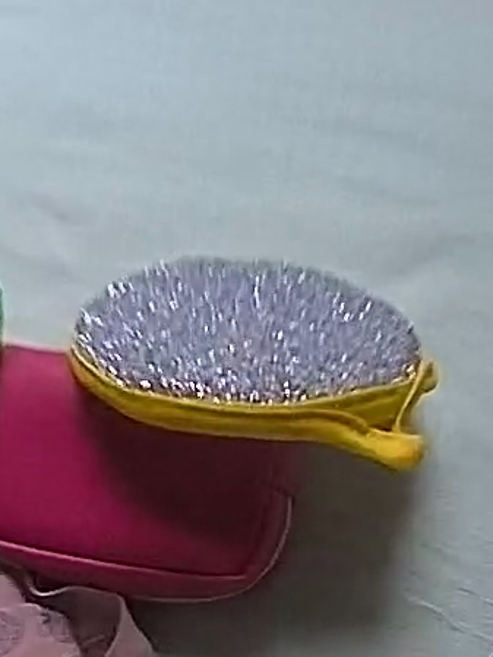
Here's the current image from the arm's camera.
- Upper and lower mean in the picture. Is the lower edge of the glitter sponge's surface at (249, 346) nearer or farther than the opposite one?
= Nearer.
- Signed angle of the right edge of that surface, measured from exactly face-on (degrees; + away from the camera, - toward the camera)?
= 3
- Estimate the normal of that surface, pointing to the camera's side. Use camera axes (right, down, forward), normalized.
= x=0.02, y=-0.87, z=-0.49
